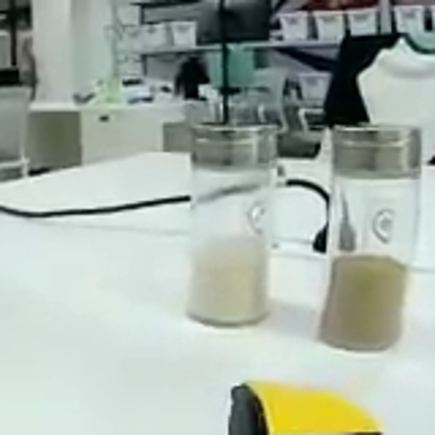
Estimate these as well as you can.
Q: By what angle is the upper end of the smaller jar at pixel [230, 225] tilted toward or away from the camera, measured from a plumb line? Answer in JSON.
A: {"direction": "none", "degrees": 0}
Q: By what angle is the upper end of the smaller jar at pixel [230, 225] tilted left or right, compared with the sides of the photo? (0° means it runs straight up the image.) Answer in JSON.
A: {"direction": "right", "degrees": 3}
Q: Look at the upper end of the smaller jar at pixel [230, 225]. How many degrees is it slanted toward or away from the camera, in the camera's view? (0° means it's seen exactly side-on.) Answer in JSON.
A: {"direction": "toward", "degrees": 14}
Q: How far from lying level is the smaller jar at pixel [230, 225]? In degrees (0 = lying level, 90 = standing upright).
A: 89 deg.
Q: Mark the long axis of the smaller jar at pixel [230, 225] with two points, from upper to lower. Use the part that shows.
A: [232, 125] and [223, 325]
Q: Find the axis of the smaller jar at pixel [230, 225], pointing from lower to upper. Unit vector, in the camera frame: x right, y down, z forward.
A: [0.03, -0.97, -0.22]
